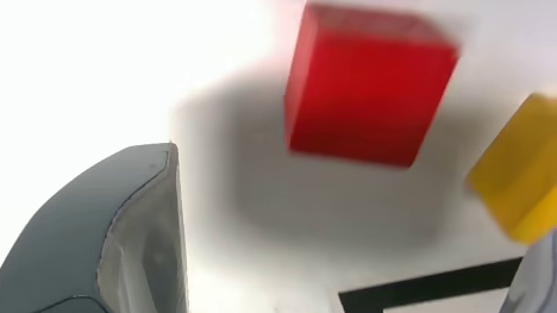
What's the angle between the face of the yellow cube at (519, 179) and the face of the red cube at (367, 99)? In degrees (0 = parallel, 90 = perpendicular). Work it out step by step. Normal (right, down, forward): [-0.92, -0.29, -0.26]
Other normal: [0.03, 0.53, -0.85]
Result: 88°.
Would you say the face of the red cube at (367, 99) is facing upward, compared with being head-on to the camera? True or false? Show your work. Normal (right, down, forward): [0.03, 0.53, -0.85]
Result: False.
